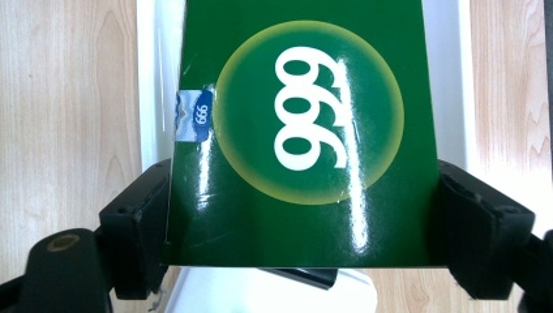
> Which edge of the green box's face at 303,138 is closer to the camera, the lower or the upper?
lower
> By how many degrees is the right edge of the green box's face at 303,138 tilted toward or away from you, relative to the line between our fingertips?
0 degrees
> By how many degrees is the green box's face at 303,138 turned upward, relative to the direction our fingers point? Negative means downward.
26
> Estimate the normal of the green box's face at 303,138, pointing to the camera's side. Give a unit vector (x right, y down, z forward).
(0.01, -0.13, -0.99)
